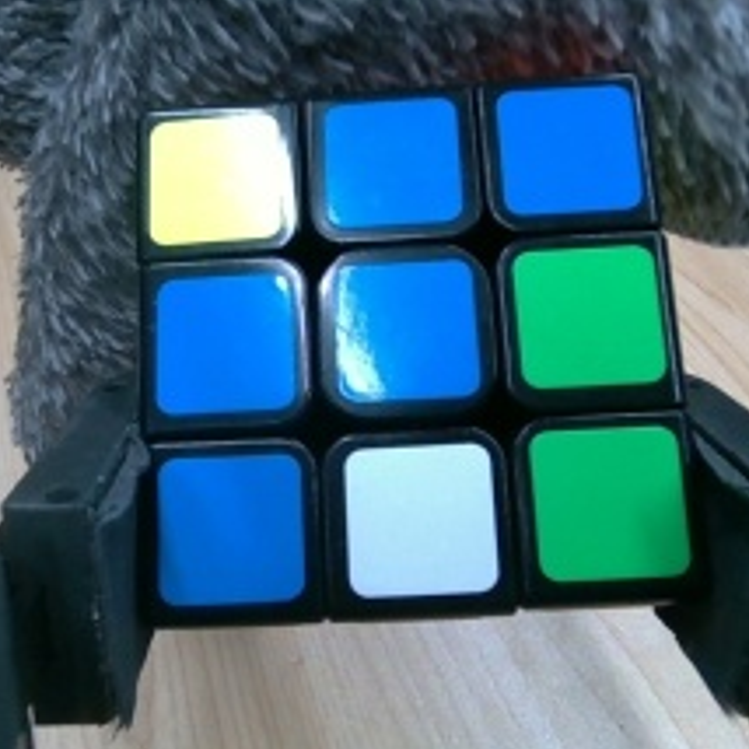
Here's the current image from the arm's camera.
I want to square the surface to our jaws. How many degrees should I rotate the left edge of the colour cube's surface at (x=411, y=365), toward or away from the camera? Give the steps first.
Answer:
Normal (right, down, forward): x=-0.01, y=-0.14, z=-0.99
Line between the fingertips: x=1.00, y=0.00, z=0.06
Result: turn it toward the camera by 4°
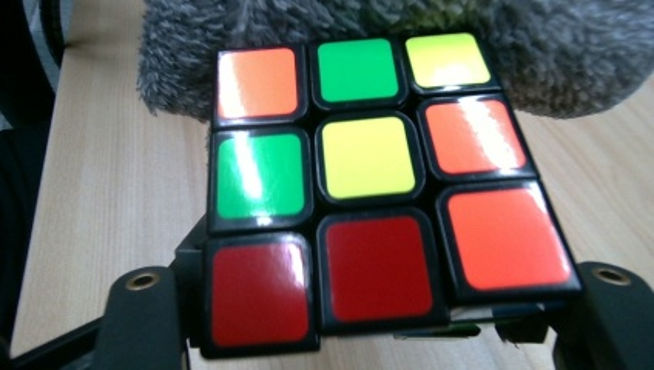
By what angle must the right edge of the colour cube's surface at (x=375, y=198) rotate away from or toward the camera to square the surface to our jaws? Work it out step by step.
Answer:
Normal (right, down, forward): x=-0.06, y=-0.37, z=-0.93
Line between the fingertips: x=1.00, y=0.01, z=0.01
Result: turn it away from the camera by 4°
